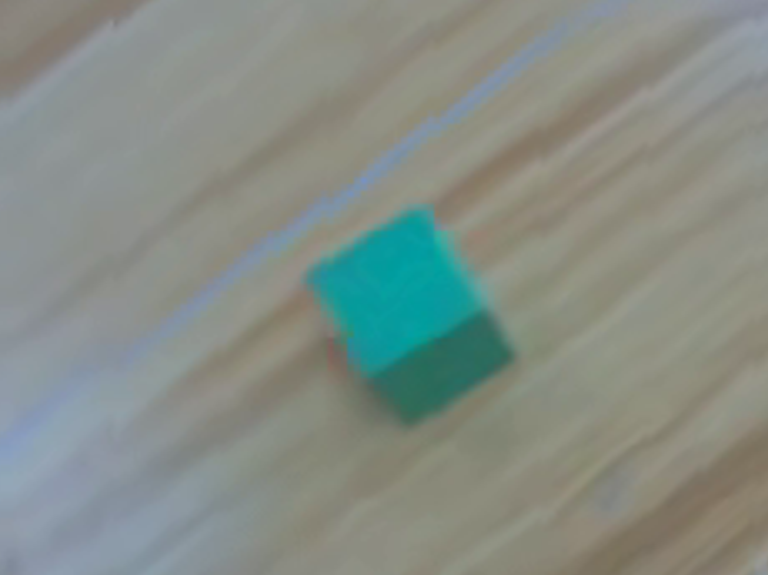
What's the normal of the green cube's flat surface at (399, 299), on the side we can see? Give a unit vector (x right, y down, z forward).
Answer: [-0.29, -0.43, -0.86]
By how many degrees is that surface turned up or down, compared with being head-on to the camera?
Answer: up by 26 degrees
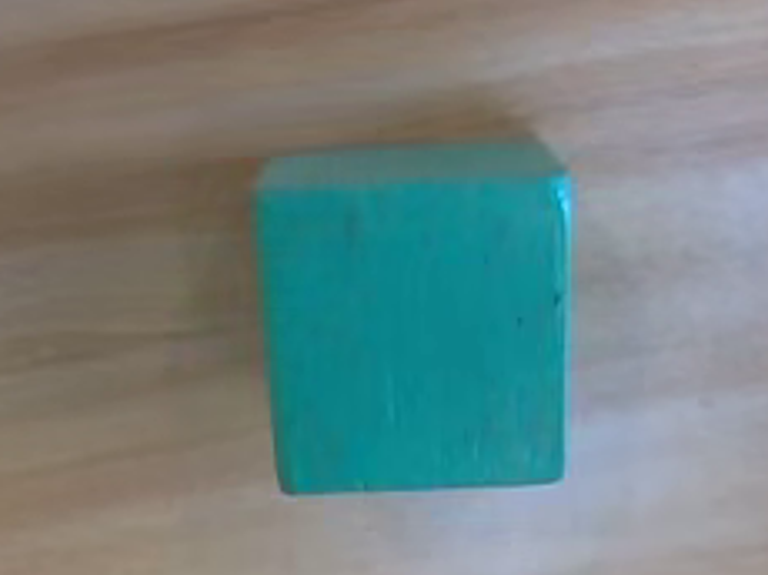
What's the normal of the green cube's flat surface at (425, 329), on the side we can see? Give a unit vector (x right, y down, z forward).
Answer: [0.00, 0.18, -0.98]
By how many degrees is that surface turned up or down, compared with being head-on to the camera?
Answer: down by 12 degrees
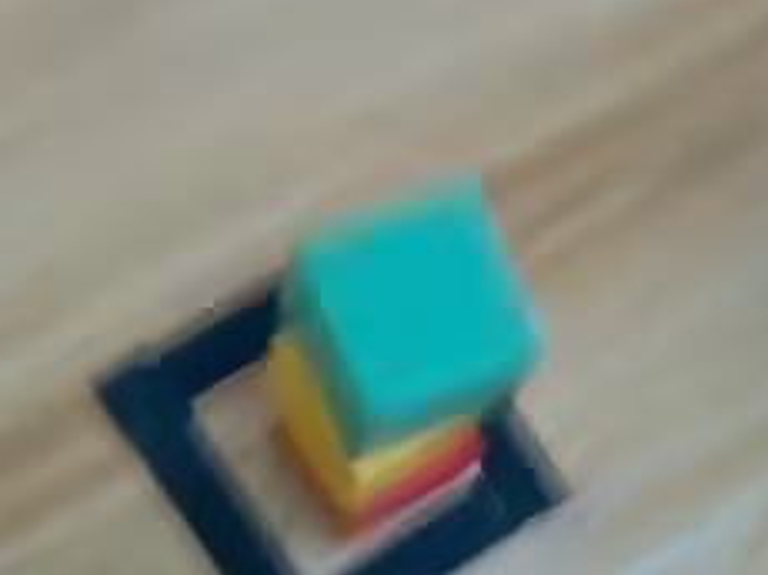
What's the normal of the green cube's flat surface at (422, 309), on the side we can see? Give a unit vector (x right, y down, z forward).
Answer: [0.09, -0.32, -0.94]
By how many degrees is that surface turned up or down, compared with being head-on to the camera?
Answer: up by 18 degrees
